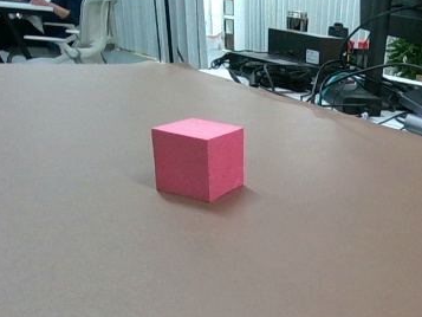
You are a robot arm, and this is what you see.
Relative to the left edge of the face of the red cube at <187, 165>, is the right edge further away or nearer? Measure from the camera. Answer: Nearer.
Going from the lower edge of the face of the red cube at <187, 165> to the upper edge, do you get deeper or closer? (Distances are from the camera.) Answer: Closer.
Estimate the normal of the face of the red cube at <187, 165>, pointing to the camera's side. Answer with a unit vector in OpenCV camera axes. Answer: (-0.58, 0.27, -0.77)
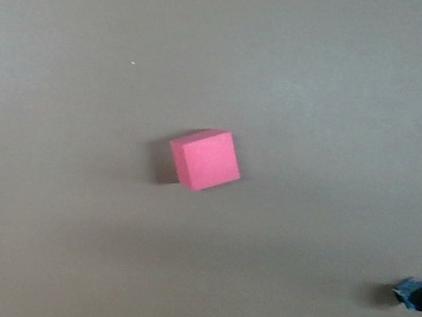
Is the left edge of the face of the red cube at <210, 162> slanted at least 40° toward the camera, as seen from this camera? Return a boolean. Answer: False
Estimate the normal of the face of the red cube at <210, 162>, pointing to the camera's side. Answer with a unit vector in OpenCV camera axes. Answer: (0.32, 0.12, -0.94)
